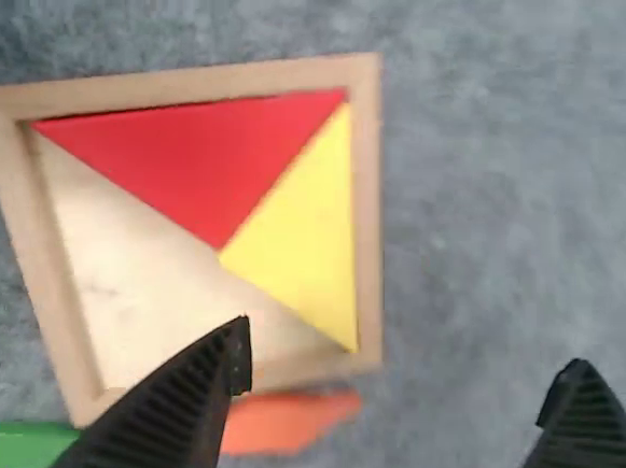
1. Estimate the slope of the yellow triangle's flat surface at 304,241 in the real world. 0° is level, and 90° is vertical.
2°
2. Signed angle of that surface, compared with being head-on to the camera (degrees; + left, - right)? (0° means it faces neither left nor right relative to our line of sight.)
-16
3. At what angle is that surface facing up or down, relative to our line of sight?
17° down
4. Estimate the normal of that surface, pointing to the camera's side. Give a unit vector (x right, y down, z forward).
[0.28, 0.27, -0.92]
